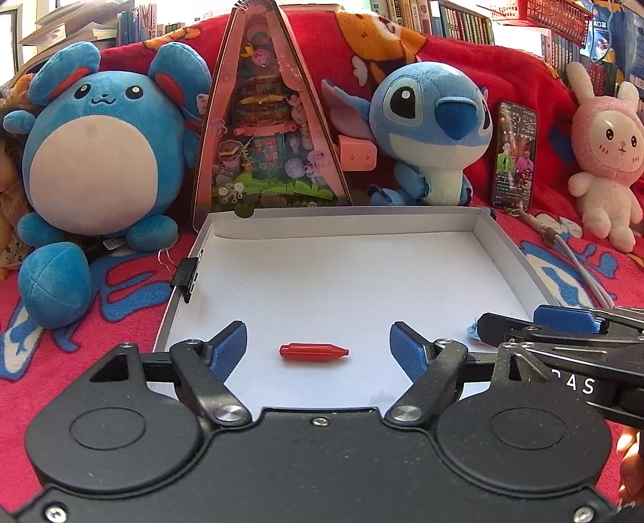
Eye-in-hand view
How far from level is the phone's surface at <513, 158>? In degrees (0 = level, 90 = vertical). 69°.
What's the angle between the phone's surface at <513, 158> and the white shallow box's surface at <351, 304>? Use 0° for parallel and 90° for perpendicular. 69°.
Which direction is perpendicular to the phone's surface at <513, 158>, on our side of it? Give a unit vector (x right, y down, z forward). x=-0.05, y=0.33, z=-0.94
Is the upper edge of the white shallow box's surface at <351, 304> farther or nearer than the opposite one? Farther.
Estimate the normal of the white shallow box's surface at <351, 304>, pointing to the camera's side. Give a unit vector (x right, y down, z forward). x=0.03, y=-0.76, z=-0.65
